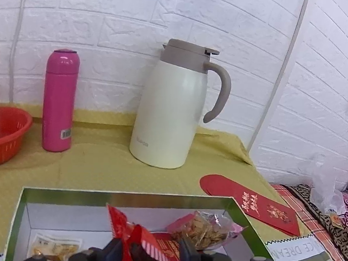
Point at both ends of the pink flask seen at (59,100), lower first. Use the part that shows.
(54,151) and (67,49)

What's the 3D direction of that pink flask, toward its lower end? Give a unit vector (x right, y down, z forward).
x=-0.28, y=0.92, z=0.28

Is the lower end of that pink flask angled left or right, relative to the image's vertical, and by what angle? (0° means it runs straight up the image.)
Left by 7 deg

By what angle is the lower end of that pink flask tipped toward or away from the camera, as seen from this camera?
Away by 15 deg

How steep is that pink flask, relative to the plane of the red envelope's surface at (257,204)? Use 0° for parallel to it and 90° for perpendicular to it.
86 deg

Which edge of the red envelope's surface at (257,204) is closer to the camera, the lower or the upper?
Lower

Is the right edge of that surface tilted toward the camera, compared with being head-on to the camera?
No

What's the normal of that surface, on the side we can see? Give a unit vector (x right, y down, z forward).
x=0.27, y=-0.90, z=-0.35

